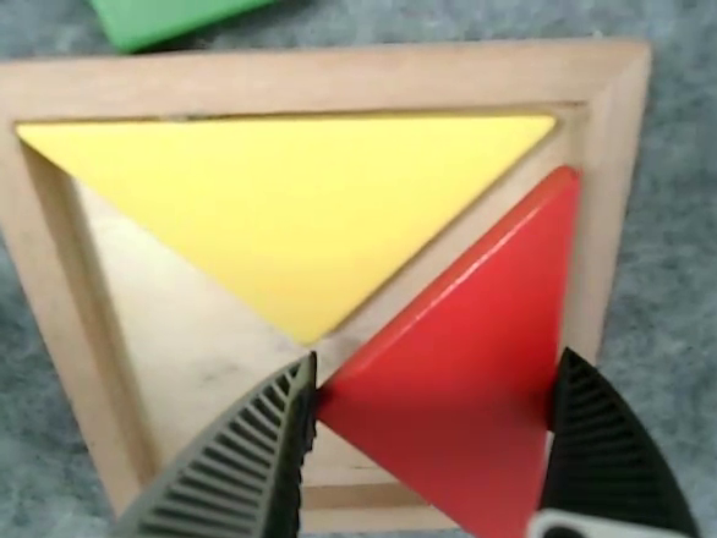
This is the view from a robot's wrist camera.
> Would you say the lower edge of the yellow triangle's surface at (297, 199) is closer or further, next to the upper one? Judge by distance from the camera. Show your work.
Normal (right, down, forward): x=-0.01, y=0.43, z=-0.90
Result: further
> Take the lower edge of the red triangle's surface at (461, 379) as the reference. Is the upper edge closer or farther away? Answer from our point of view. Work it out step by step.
Normal (right, down, forward): x=0.00, y=0.36, z=-0.93
Result: closer
